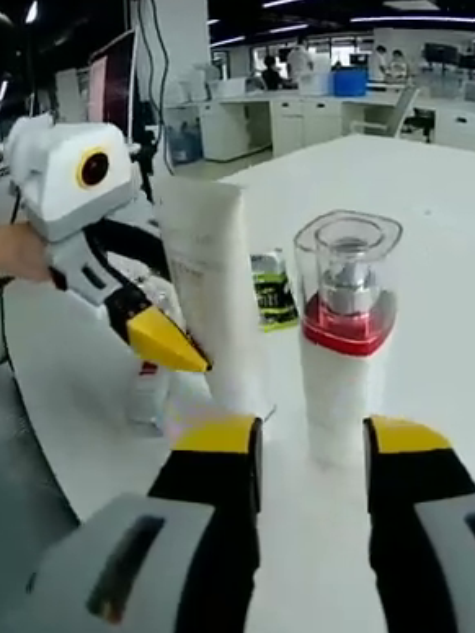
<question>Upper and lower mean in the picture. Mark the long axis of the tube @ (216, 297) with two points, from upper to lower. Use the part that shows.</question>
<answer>(192, 170) and (250, 420)</answer>
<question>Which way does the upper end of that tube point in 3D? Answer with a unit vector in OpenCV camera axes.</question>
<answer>[-0.18, -0.83, -0.52]</answer>
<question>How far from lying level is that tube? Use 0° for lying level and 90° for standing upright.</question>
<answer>84°</answer>
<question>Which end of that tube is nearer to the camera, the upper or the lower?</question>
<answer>upper</answer>
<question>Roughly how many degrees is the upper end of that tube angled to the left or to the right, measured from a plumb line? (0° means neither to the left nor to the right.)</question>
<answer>2° right</answer>
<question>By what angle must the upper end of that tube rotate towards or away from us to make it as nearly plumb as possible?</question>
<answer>turn it 6° towards us</answer>
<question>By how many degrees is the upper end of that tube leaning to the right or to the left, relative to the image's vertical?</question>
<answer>13° left</answer>
